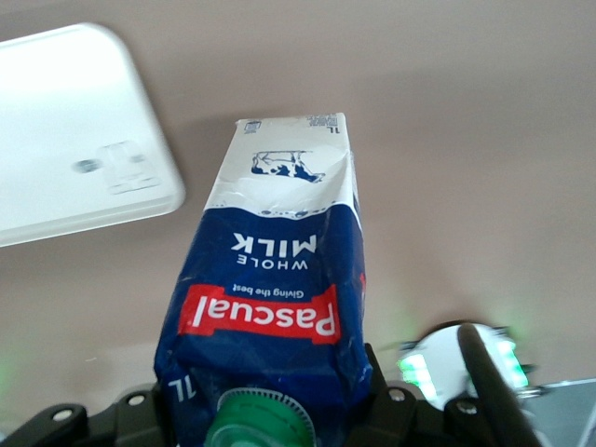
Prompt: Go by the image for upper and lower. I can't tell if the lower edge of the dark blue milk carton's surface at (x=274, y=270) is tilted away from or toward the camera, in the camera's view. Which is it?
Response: toward the camera

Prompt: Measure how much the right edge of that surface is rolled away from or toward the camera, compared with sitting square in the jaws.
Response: toward the camera by 1°

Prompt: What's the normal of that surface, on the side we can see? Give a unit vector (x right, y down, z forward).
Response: [-0.03, -0.77, -0.63]

